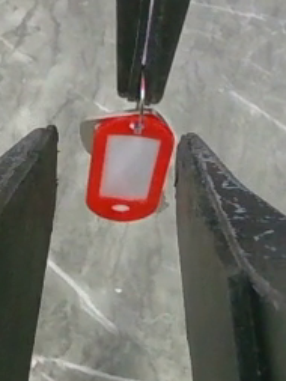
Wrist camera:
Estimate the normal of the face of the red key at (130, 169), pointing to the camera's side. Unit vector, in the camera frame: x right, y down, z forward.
x=-0.02, y=0.68, z=-0.73

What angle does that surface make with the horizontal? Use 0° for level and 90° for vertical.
74°

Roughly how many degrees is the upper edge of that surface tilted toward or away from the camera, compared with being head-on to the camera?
41° toward

